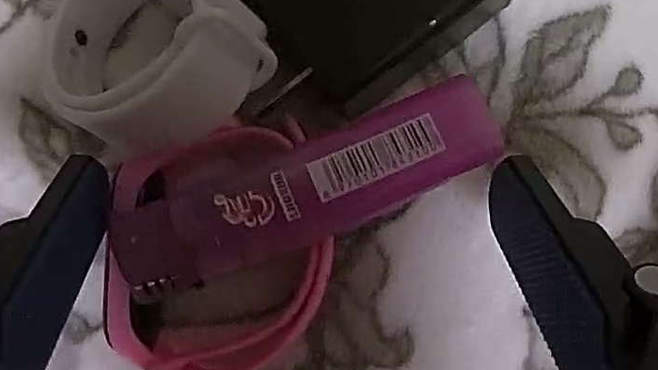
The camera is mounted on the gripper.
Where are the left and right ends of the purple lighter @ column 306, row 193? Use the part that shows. column 117, row 264 and column 490, row 109
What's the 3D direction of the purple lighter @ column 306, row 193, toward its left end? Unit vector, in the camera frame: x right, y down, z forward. [-0.92, 0.40, -0.02]
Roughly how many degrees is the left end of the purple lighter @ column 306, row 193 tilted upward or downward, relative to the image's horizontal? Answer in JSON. {"direction": "down", "degrees": 23}
